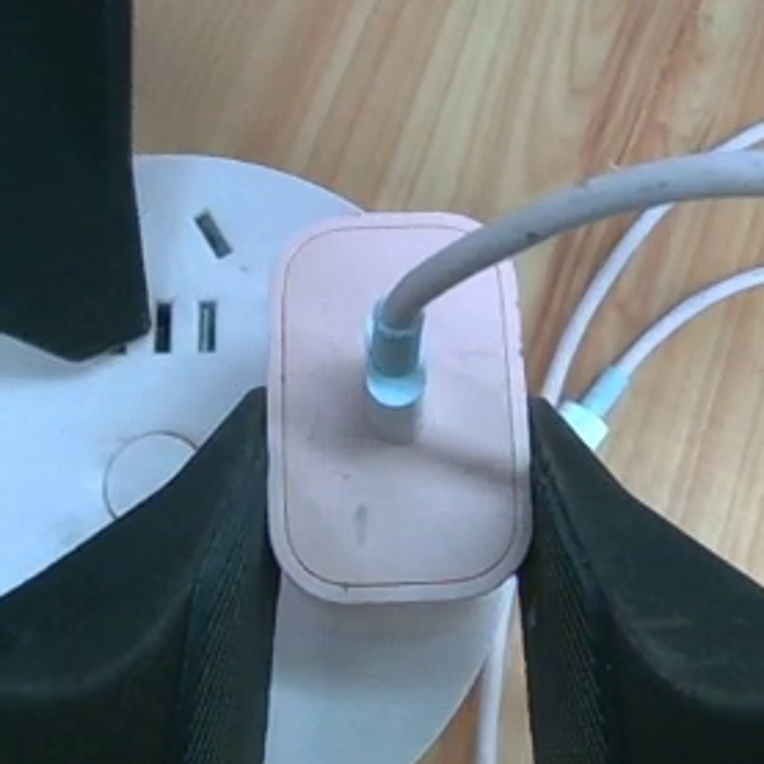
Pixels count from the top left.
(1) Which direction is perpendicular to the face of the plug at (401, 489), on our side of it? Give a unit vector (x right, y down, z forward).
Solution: x=-0.01, y=-0.17, z=-0.99
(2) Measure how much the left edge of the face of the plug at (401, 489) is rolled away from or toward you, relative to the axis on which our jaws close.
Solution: Toward me by 1 degree.
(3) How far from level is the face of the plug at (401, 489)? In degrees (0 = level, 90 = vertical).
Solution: 6 degrees.
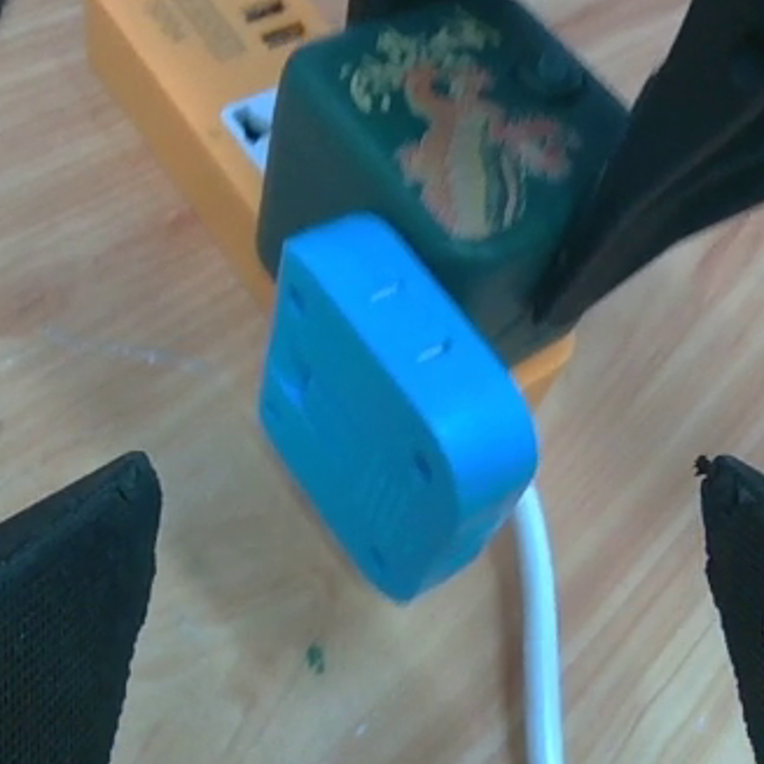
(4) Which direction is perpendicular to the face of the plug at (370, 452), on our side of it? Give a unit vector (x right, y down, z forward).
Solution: x=-0.78, y=0.40, z=-0.49
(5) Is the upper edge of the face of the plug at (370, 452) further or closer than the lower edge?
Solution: Closer.
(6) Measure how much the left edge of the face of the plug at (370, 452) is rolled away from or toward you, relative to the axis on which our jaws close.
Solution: Away from me by 48 degrees.
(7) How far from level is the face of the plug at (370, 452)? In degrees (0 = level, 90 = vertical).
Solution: 88 degrees.
